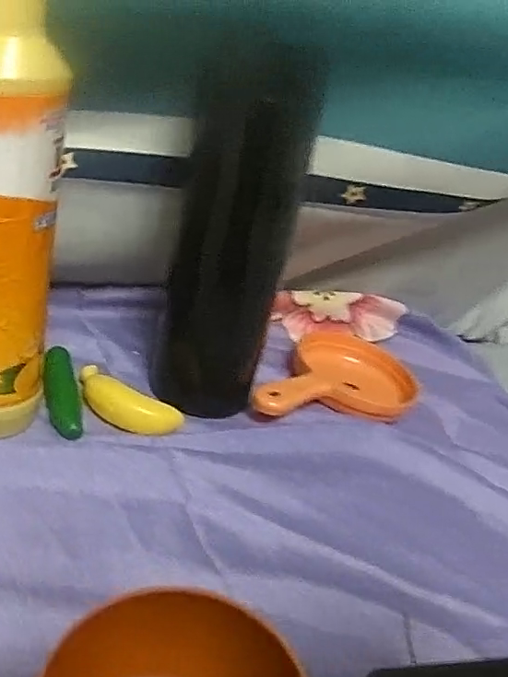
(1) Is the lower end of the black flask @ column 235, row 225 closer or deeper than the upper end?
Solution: Deeper.
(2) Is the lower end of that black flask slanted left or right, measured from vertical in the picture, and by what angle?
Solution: Left by 11°.
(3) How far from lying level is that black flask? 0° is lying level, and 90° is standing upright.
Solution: 87°.
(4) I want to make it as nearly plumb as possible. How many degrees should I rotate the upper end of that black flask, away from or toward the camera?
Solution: Turn it toward the camera by 2°.
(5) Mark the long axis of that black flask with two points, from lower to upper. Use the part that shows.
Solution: column 195, row 416 and column 268, row 38
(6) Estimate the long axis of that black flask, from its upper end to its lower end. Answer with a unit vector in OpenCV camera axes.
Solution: (-0.23, 0.87, 0.44)
